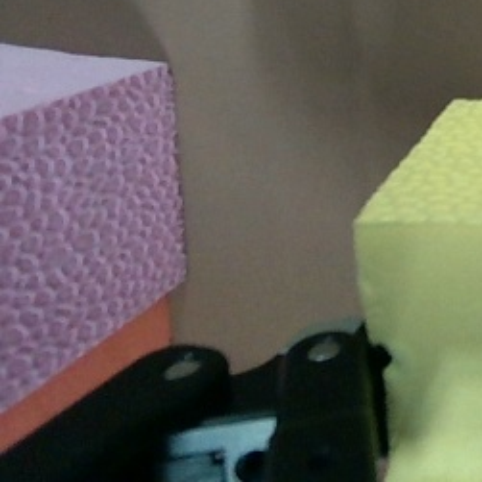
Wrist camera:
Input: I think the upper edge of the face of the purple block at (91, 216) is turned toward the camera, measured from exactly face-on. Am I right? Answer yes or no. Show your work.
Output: Normal (right, down, forward): [0.82, 0.16, -0.55]
Result: Yes.
